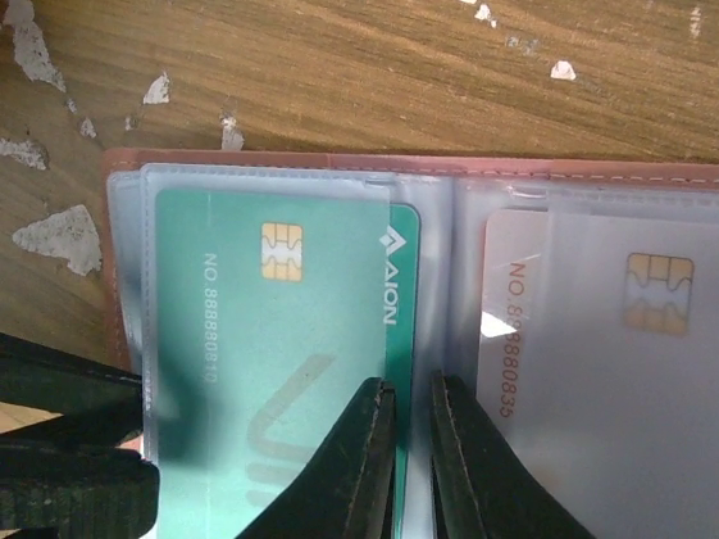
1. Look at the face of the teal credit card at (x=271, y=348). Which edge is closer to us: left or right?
Right.
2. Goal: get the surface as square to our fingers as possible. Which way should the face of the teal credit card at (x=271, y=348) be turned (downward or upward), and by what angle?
Turn it 20° down.
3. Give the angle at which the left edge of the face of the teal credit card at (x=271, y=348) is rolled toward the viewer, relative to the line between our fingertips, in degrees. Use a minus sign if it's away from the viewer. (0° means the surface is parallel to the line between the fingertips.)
-14
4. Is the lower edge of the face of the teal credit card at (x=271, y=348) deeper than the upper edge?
Yes.
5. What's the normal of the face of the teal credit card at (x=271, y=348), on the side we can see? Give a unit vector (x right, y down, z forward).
[-0.34, 0.17, -0.92]
